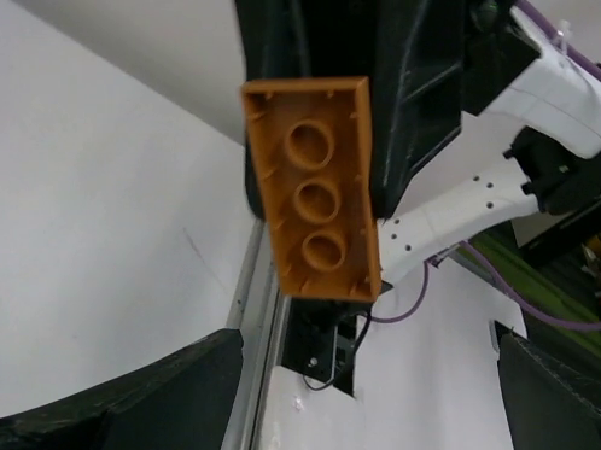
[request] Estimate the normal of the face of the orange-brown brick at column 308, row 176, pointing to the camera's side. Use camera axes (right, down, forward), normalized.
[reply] [-0.33, 0.37, -0.87]
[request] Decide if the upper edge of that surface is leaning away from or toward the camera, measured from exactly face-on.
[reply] Toward
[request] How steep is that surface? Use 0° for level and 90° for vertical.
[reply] 82°
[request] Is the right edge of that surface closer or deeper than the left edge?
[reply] Closer
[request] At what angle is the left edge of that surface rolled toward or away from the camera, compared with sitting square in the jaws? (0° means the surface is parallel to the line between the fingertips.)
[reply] 10° away
